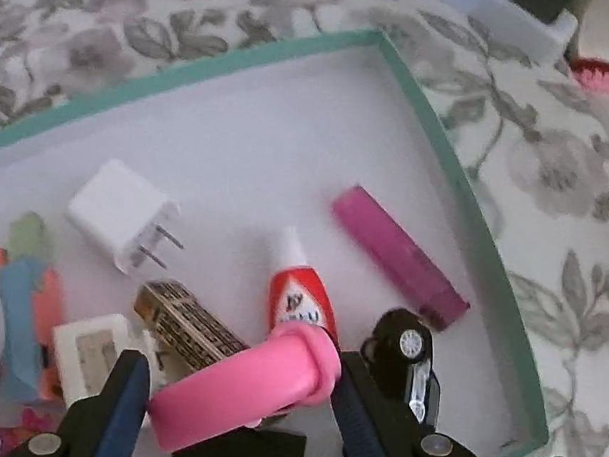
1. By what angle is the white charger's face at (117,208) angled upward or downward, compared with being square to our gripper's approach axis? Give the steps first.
Normal (right, down, forward): x=0.01, y=-0.40, z=-0.92
Fingers: x=-0.15, y=-0.22, z=0.96
Result: 37° up
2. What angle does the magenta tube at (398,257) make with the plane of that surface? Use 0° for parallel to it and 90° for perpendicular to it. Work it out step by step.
Ends: upper (338,194); lower (455,322)
Axis, lower to upper (right, down, forward): x=-0.63, y=-0.70, z=0.34
Other normal: x=0.01, y=-0.40, z=-0.92
Result: 2°
